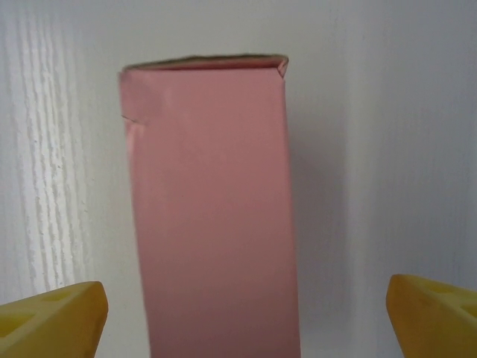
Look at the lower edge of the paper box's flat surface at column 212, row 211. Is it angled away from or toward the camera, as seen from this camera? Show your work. Normal (right, down, forward): [0.05, 0.11, -0.99]
Result: Away.
